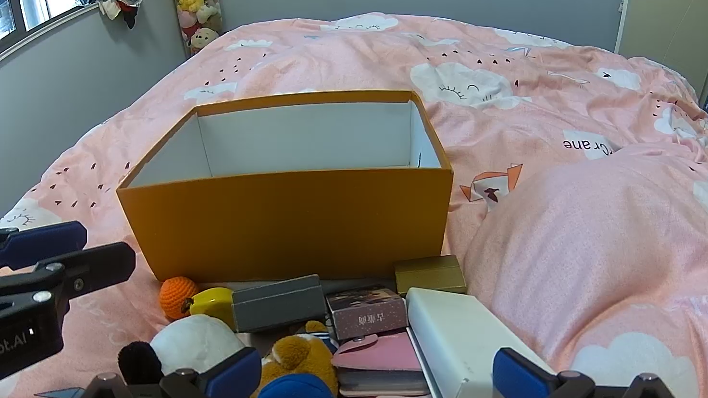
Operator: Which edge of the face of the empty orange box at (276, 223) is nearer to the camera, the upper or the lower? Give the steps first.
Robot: Normal (right, down, forward): x=0.00, y=0.54, z=-0.84
Result: The upper edge
